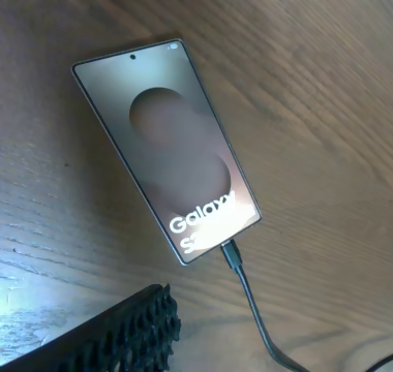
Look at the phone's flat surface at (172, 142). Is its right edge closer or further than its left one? Further
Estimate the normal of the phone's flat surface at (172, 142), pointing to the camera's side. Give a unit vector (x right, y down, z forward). x=0.28, y=0.04, z=-0.96
